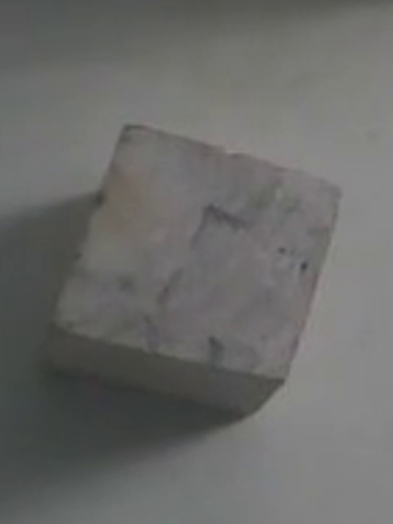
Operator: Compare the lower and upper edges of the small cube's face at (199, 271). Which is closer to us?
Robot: lower
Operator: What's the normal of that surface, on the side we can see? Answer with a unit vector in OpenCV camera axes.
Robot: [0.10, -0.25, -0.96]
